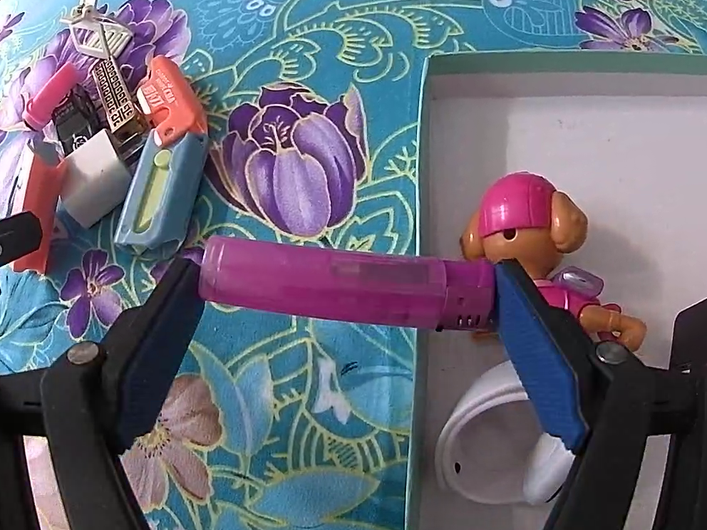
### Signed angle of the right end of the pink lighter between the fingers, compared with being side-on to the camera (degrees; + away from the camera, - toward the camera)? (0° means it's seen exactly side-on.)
0

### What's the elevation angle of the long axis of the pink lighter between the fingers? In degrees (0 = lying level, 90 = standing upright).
11°

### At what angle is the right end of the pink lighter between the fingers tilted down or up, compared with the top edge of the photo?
down by 7°

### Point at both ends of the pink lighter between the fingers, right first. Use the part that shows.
(494, 299) and (201, 263)

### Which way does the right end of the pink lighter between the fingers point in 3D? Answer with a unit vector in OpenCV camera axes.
x=0.99, y=0.12, z=0.01

